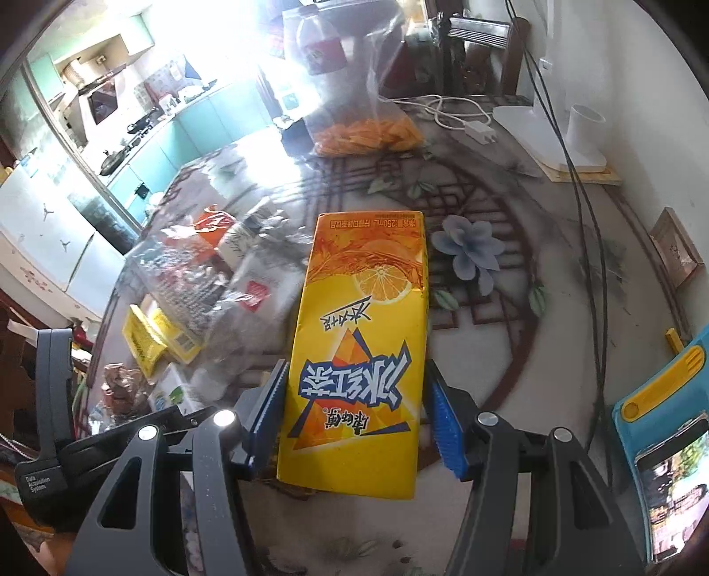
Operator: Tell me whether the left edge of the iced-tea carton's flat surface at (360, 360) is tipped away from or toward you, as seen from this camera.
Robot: Away from me
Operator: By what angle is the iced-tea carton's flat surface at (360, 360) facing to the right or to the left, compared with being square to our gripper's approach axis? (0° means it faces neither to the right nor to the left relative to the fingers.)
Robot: To the left by 12 deg
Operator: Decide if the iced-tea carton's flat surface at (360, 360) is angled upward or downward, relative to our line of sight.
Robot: Upward
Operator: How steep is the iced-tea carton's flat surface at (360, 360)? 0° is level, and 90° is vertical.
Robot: 5 deg
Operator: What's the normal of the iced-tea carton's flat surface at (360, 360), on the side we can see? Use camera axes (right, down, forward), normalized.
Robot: [-0.16, -0.47, -0.87]
